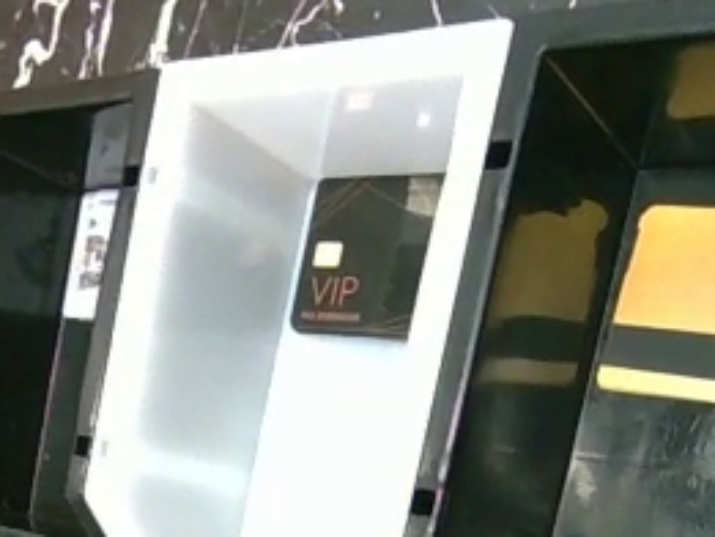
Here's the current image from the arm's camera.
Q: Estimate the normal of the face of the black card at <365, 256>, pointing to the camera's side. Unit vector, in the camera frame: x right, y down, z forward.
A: (-0.50, -0.30, -0.81)
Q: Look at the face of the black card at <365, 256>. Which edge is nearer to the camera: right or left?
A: the right edge
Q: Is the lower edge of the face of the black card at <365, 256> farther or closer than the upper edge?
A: closer
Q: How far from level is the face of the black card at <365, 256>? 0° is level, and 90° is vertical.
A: 1 degree
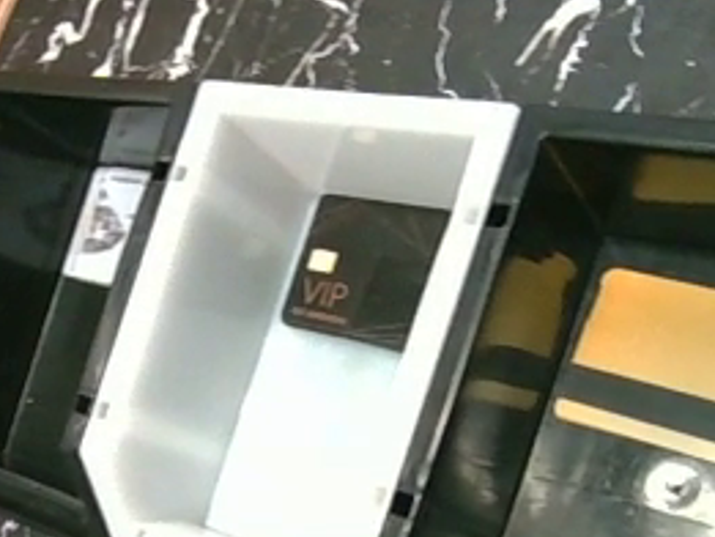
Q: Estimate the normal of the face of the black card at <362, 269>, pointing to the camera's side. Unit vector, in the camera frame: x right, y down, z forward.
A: (-0.41, -0.33, -0.85)
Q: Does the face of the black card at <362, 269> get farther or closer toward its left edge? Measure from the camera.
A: farther
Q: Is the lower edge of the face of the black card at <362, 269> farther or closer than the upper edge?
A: closer
